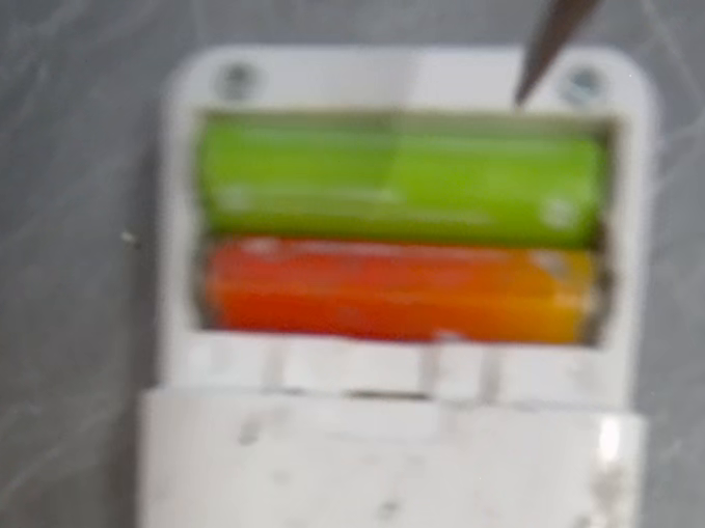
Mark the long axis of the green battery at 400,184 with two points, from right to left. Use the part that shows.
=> 605,197 and 197,170
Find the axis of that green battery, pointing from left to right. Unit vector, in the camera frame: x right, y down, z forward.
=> x=0.99, y=0.06, z=-0.11
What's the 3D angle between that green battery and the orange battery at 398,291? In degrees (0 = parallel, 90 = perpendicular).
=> 1°
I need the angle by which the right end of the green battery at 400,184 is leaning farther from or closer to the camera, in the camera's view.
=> 4° closer to the camera
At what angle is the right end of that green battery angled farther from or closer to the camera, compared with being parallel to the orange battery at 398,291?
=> 0°
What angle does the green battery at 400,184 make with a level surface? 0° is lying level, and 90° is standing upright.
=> 0°
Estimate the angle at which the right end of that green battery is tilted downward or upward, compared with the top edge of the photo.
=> 4° downward
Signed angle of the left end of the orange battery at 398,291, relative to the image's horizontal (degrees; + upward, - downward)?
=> 3
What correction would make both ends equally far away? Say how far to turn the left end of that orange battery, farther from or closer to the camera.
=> turn it 3° closer to the camera
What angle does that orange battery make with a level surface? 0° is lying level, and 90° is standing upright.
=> 0°
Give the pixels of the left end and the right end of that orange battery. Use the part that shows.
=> 204,281 and 597,302
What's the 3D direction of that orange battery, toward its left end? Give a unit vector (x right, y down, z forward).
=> x=-0.99, y=-0.04, z=0.11
